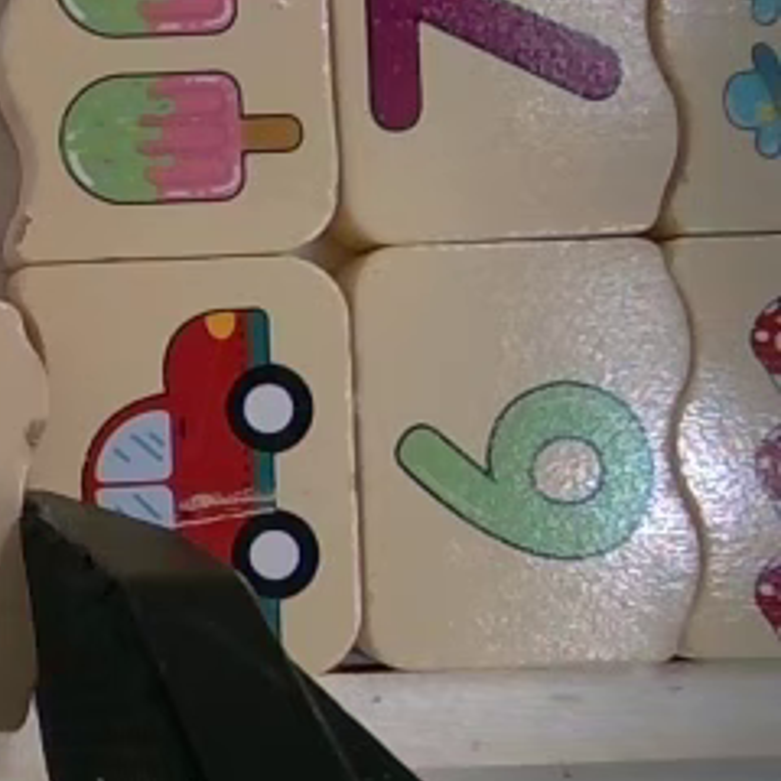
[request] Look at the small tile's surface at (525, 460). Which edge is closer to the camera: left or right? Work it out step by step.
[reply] Normal (right, down, forward): [0.44, -0.01, -0.90]
Result: left
